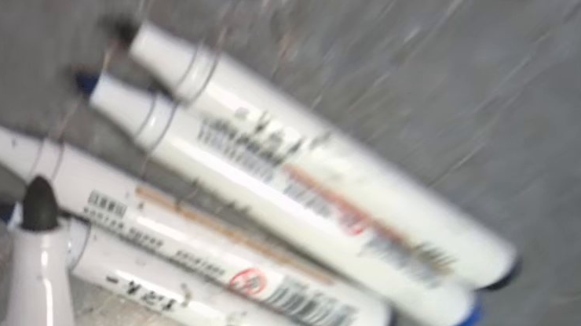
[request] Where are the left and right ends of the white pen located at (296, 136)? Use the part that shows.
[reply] (117, 23) and (513, 275)
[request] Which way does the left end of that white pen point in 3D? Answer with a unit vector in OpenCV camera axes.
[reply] [-0.74, -0.49, -0.45]
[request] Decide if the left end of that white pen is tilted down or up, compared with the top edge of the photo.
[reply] Up
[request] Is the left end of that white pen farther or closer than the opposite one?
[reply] Closer
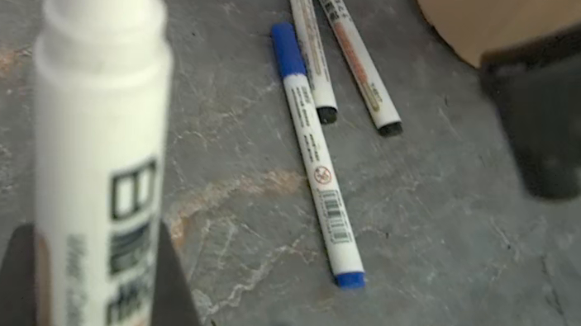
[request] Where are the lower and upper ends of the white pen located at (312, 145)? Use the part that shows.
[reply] (352, 287) and (278, 23)
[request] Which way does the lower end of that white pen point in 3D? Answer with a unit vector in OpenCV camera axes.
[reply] [0.19, 0.93, -0.30]
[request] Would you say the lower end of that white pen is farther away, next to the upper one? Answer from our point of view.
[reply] No
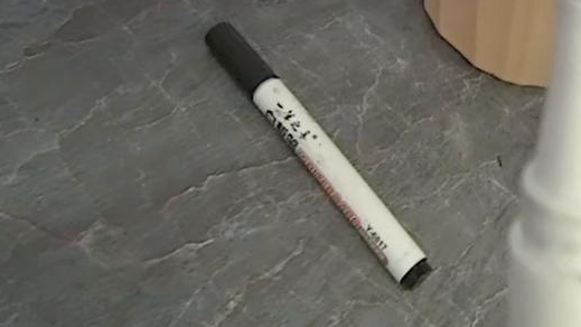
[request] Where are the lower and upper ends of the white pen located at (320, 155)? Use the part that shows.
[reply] (421, 280) and (214, 26)
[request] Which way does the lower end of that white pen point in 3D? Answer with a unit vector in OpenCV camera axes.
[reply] [0.60, 0.72, -0.35]
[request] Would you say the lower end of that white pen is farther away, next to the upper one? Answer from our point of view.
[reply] No
